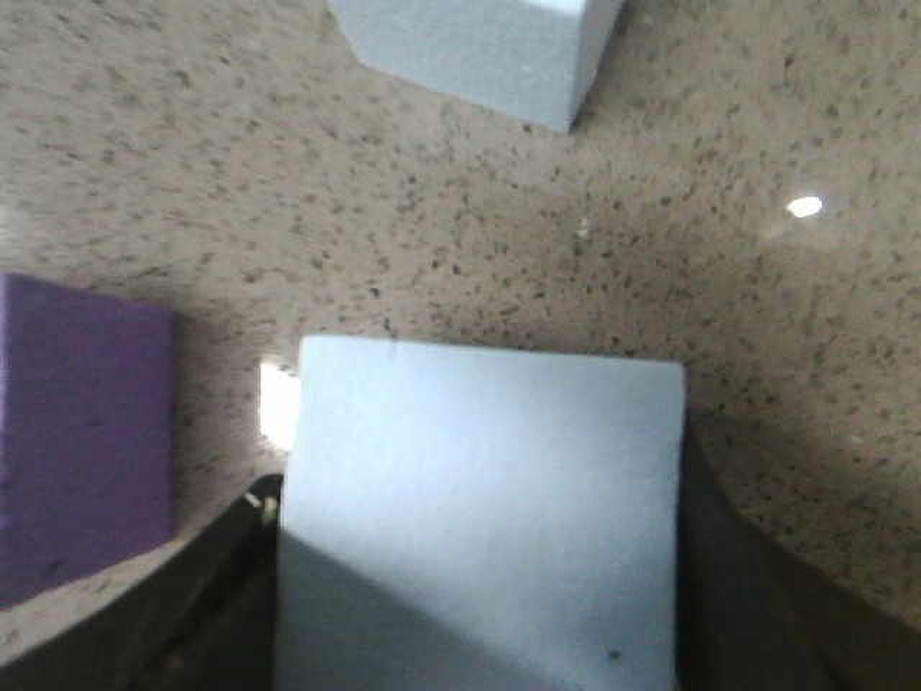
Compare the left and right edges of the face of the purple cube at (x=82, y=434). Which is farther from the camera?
right
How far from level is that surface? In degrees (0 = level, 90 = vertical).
89 degrees
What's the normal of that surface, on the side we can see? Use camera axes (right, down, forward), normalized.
[0.99, -0.04, -0.11]
